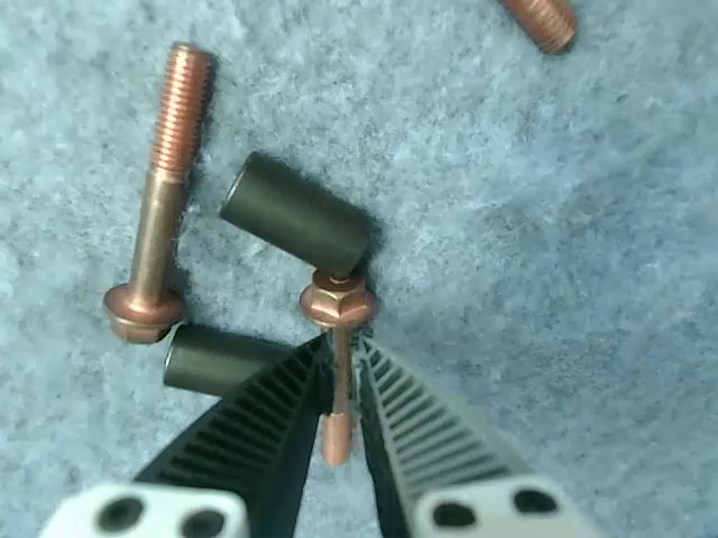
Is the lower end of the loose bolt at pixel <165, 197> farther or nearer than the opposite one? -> farther
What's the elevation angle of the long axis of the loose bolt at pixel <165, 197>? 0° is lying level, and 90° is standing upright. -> 6 degrees
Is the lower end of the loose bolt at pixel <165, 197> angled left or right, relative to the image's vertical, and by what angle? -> 11 degrees left
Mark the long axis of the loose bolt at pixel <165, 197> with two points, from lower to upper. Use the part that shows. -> <136, 342> and <194, 46>
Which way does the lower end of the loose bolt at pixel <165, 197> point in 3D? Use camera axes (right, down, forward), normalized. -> (-0.32, 0.87, 0.36)
